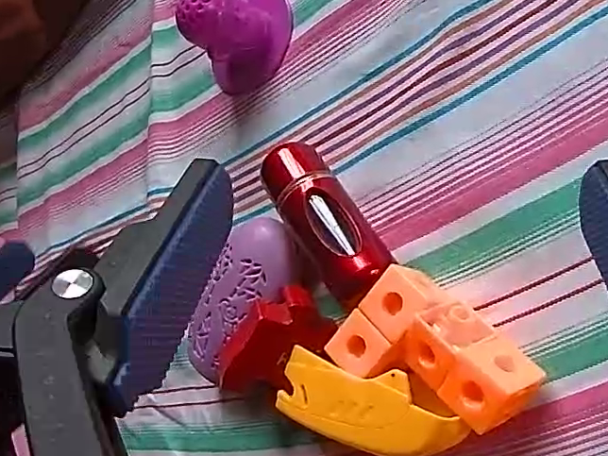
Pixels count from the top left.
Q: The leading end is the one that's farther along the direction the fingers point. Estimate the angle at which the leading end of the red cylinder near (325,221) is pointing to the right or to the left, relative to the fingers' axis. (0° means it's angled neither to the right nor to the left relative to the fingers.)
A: 35° left
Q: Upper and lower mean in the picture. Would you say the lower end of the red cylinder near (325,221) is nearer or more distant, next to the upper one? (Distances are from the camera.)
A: nearer
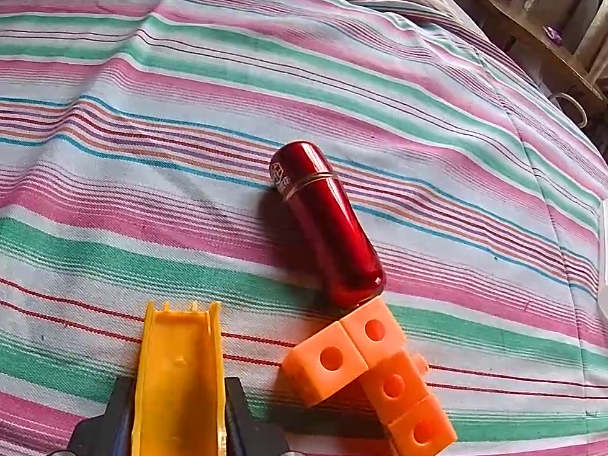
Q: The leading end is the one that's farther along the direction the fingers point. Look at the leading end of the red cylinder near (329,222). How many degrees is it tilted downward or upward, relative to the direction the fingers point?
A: 56° up
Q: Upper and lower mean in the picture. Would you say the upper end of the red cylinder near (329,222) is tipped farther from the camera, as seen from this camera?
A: yes
